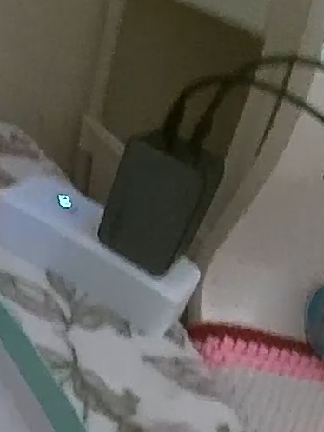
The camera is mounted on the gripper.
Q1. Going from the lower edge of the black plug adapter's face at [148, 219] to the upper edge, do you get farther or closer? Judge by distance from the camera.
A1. Closer.

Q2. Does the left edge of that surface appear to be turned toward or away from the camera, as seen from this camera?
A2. Away.

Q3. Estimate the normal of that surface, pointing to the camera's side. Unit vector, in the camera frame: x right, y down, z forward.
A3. [-0.34, 0.33, -0.88]

